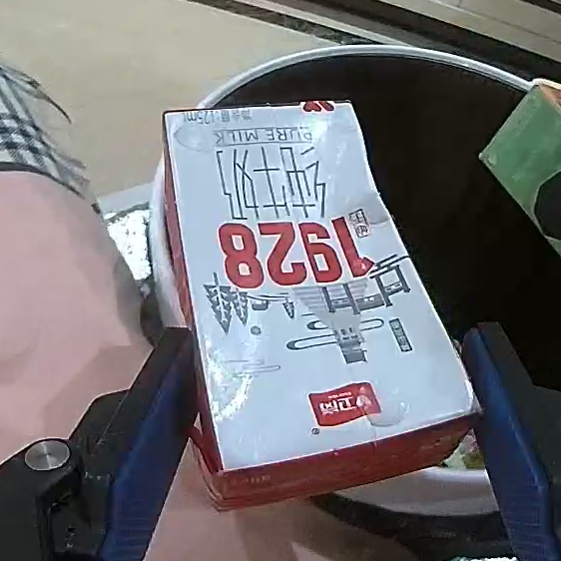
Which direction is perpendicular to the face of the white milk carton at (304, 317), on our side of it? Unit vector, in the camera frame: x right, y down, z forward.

(0.08, -0.53, -0.85)

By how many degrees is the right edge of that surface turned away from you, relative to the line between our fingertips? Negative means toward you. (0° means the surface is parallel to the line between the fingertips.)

7

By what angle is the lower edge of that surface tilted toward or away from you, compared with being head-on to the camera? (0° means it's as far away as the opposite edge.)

toward by 28°

